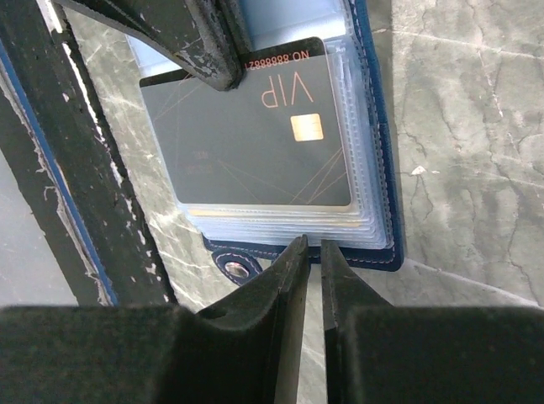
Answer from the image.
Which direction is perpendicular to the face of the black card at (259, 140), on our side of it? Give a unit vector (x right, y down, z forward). (-0.52, 0.40, -0.76)
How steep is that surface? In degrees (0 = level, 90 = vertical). 4°.
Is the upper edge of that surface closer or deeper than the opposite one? Closer.
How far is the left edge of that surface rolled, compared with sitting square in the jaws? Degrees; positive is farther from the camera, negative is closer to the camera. 23
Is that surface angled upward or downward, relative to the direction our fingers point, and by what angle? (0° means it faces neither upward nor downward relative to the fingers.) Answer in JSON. {"direction": "up", "degrees": 24}
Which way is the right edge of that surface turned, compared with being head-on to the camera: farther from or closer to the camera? Closer.
